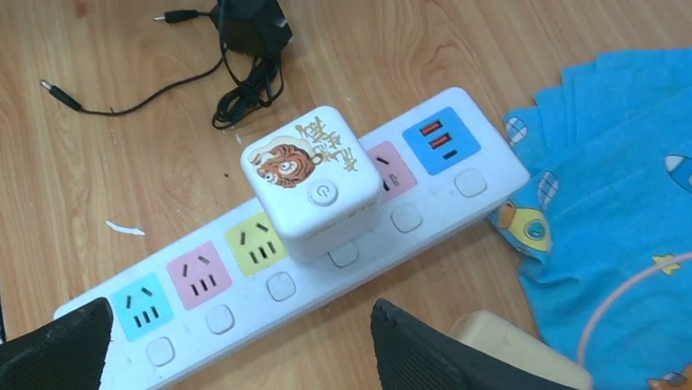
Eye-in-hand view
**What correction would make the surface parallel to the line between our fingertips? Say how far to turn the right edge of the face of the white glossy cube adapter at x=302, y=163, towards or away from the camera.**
Turn it 11° away from the camera

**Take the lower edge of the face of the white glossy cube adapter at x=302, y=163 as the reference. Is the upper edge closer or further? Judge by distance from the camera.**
Further

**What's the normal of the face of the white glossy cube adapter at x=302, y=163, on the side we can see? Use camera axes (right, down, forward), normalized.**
x=-0.01, y=-0.35, z=-0.94

